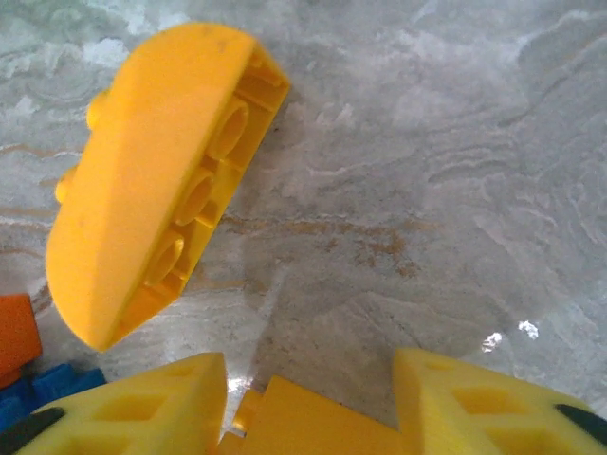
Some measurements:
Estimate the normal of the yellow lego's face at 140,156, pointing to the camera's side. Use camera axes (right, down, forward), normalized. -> (-0.09, 0.20, -0.97)
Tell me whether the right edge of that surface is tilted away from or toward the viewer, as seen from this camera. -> Toward the viewer.
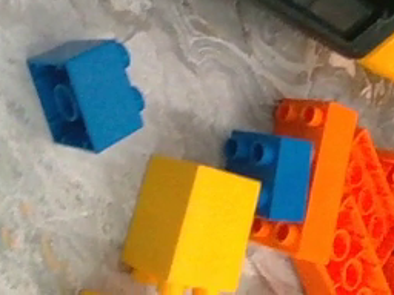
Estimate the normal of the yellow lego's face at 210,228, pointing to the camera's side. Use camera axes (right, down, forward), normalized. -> (0.57, 0.11, -0.82)
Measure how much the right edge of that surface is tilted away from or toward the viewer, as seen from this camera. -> 37 degrees away from the viewer.
